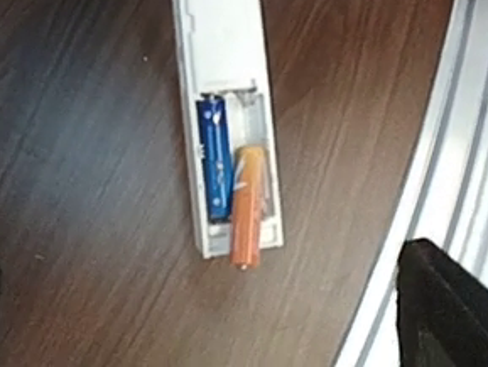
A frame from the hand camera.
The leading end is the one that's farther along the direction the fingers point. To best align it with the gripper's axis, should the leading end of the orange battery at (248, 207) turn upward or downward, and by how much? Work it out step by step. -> Ends: upper (253, 145); lower (243, 268)
Axis, lower to upper (right, down, forward): x=0.07, y=-0.98, z=0.19
Fingers: x=-0.07, y=-0.71, z=0.71
Result: Turn it 35 degrees down
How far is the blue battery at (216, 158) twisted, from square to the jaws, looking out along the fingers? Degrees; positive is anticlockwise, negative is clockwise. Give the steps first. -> Ends: upper (210, 96); lower (221, 221)
Axis, lower to upper (right, down, forward): x=-0.09, y=-0.98, z=-0.16
Fingers: x=-0.07, y=-0.71, z=0.71
Result: 6
